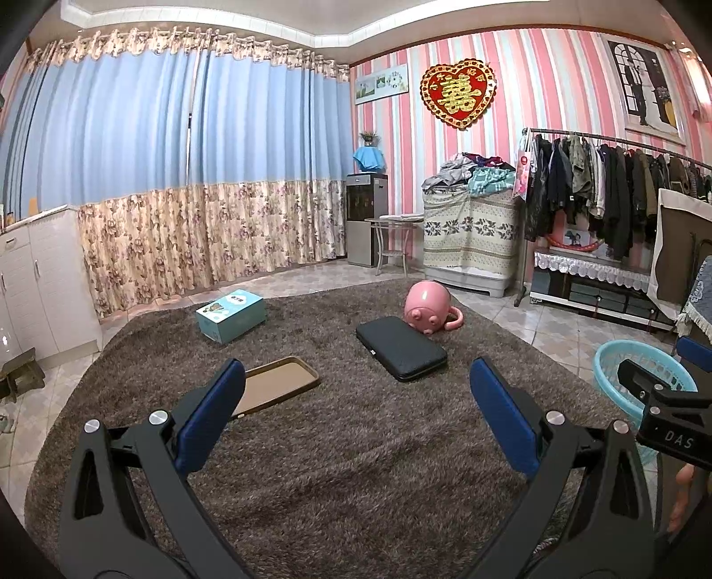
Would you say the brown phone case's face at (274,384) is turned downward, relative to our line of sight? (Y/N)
N
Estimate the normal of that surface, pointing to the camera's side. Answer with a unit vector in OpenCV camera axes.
[-0.03, -0.95, -0.30]
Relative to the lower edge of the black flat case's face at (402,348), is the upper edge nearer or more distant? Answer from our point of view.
More distant
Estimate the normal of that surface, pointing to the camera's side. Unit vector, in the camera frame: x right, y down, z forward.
[-0.10, -0.92, -0.37]
